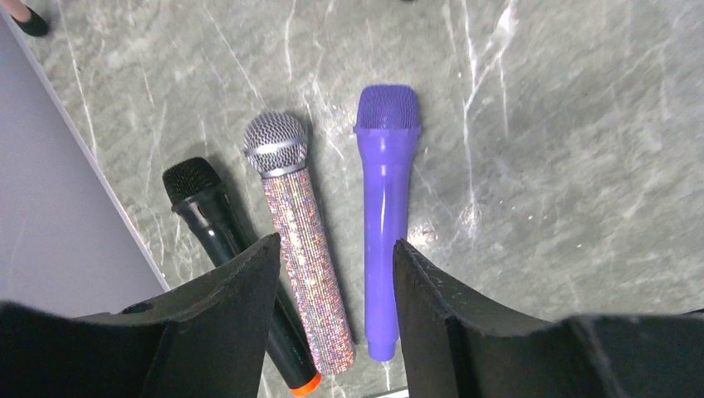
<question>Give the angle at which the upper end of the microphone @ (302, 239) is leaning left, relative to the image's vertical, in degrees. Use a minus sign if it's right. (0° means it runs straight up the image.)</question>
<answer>16</answer>
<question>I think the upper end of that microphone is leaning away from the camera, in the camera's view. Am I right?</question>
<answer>no</answer>
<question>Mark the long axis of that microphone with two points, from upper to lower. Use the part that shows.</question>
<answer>(265, 112) and (340, 372)</answer>
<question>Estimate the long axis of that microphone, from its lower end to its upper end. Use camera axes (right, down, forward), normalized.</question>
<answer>(-0.23, -0.94, -0.25)</answer>
